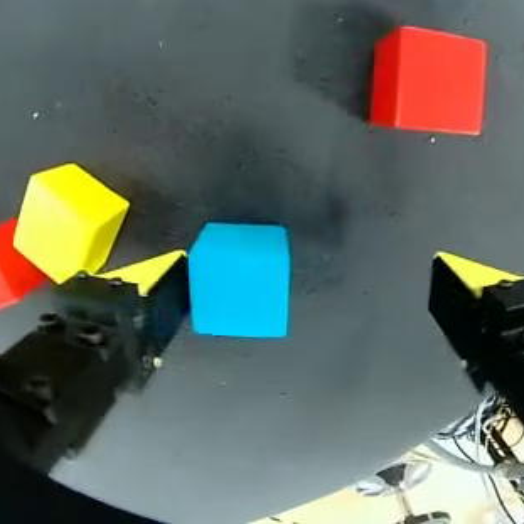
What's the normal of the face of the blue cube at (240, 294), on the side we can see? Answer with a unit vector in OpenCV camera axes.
x=-0.02, y=0.38, z=-0.93

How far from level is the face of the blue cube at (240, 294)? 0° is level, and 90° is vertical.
2°

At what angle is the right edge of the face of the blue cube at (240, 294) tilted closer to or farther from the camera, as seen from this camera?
5° closer to the camera

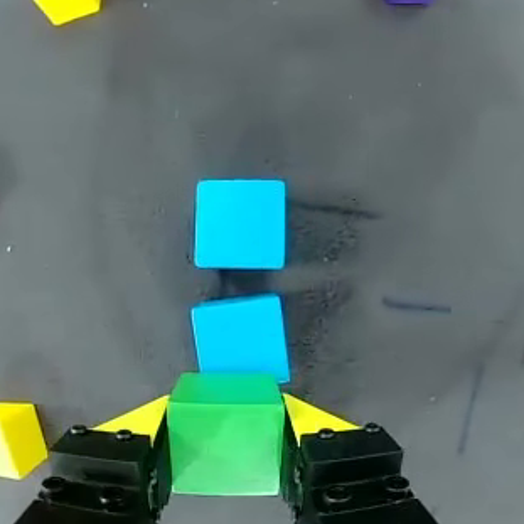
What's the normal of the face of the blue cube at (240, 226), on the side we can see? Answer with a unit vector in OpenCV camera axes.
x=0.00, y=0.01, z=-1.00

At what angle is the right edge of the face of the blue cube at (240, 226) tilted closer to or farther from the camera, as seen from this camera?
4° closer to the camera

